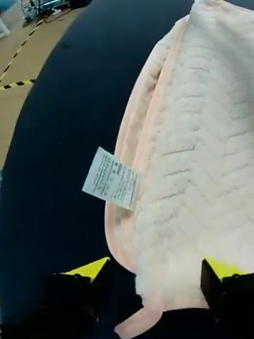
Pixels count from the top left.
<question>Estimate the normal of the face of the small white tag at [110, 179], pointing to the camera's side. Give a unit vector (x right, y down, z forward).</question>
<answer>[0.78, -0.07, -0.63]</answer>
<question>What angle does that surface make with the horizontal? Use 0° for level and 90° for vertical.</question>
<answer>62 degrees</answer>
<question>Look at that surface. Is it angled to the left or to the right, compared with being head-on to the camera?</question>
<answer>right</answer>
